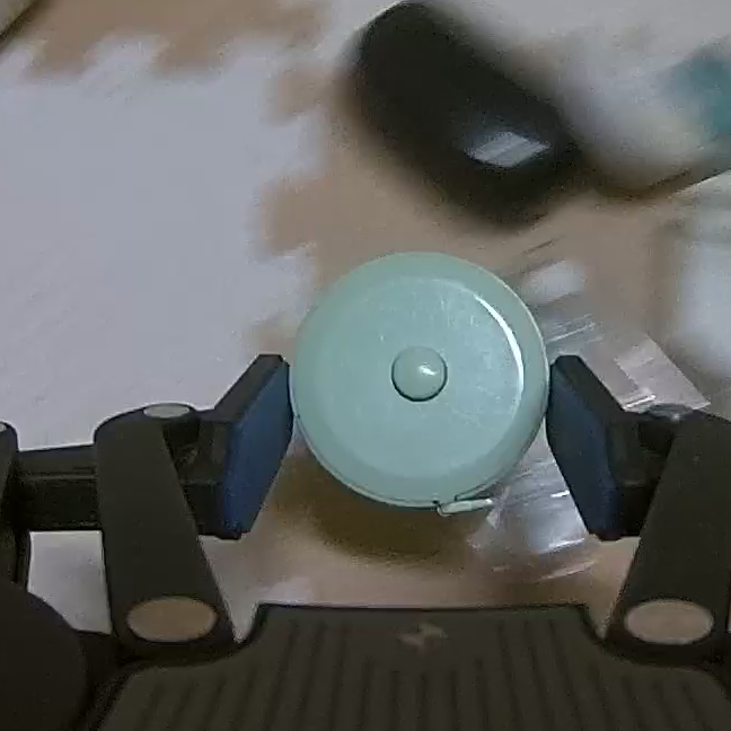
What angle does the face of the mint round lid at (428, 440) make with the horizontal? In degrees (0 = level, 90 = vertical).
10°.
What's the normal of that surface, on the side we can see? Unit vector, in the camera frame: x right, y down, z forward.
[-0.15, -0.21, -0.97]
